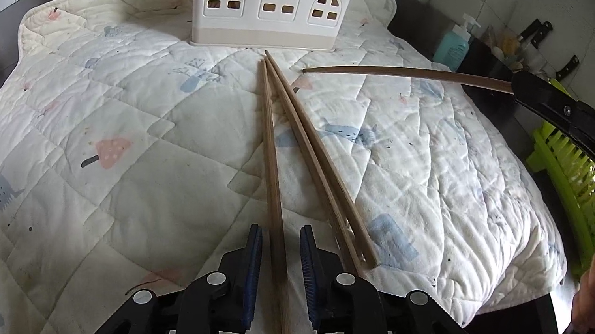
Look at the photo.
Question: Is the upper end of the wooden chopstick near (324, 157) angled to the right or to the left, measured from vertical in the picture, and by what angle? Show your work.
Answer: Ends: upper (266, 50); lower (375, 267)
Result: 27 degrees to the left

